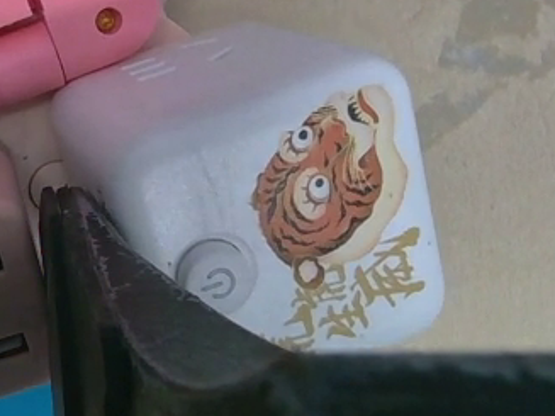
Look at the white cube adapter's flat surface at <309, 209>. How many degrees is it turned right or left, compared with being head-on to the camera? 30° right
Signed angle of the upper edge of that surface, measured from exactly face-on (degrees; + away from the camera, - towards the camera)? -20
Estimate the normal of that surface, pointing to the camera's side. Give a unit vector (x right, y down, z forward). (0.45, 0.29, -0.85)
